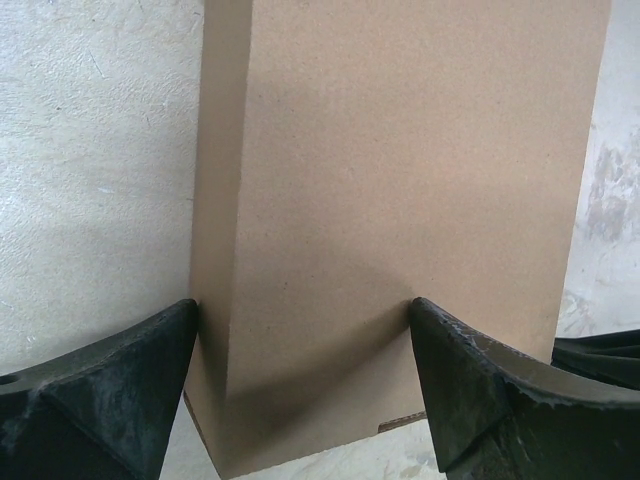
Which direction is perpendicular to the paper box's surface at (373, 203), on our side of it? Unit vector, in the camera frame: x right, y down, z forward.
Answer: x=0.47, y=0.16, z=-0.87
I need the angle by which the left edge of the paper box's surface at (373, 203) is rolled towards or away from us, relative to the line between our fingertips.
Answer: 28 degrees towards us
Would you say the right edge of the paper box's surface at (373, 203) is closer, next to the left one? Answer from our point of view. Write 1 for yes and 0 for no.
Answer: 0
